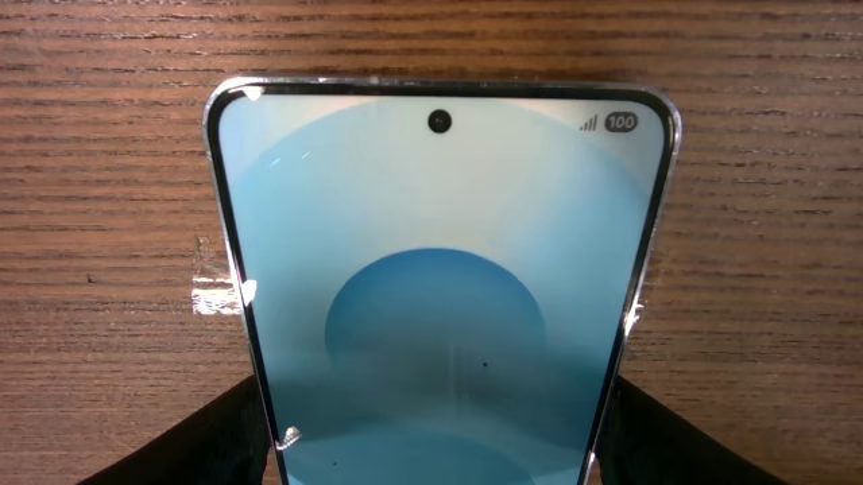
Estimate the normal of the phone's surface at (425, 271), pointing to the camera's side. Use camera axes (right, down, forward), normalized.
[-0.01, 0.40, -0.92]
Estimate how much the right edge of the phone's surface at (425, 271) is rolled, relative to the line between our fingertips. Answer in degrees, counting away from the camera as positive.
0
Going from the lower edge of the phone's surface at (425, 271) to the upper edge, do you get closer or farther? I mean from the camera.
closer
